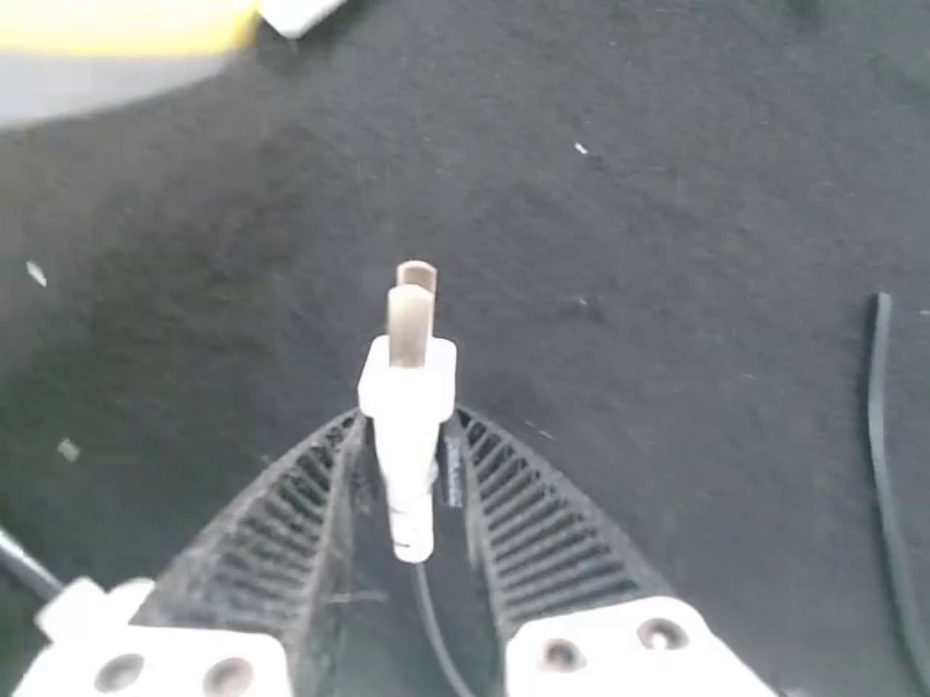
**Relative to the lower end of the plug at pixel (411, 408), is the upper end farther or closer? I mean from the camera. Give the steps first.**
Ends: upper (412, 261); lower (410, 562)
Axis, lower to upper (right, down, forward): x=0.04, y=-0.88, z=-0.47
Result: Closer.

